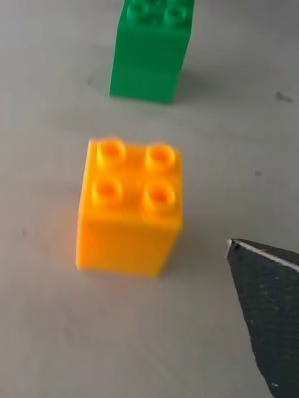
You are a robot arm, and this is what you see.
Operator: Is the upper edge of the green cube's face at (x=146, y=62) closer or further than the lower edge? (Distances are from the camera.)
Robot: closer
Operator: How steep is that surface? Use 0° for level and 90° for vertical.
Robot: 81°
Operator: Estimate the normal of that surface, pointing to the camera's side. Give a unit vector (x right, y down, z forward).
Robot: (-0.05, 0.70, -0.71)
